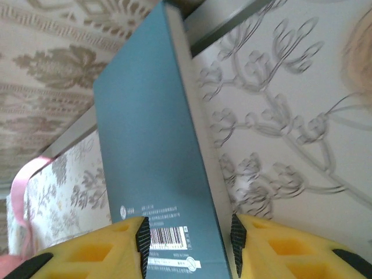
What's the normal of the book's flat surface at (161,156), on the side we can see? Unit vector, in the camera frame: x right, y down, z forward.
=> x=-0.68, y=0.00, z=-0.73
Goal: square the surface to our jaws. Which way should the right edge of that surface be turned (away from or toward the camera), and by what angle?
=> turn it away from the camera by 43 degrees
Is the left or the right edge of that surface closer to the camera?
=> right
